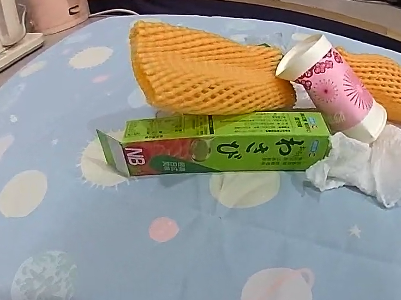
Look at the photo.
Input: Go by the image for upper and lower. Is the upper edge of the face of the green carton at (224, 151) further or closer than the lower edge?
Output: Closer
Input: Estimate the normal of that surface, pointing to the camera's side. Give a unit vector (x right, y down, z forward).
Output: (0.02, 0.71, -0.71)
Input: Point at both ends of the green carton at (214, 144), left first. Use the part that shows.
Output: (100, 156) and (329, 139)
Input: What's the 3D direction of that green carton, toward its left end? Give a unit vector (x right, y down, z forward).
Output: (-1.00, 0.08, 0.02)
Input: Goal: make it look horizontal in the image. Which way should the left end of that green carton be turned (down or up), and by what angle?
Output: Turn it up by 4°
